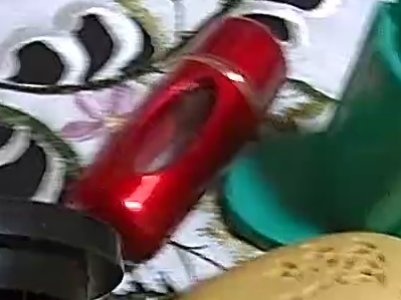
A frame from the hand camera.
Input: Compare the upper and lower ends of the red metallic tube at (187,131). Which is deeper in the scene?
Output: The upper end
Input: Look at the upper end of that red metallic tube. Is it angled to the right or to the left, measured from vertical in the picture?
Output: To the right
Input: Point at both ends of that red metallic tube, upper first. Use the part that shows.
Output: (271,26) and (99,235)
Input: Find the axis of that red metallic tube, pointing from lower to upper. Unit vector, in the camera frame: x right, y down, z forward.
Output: x=0.56, y=-0.68, z=0.46
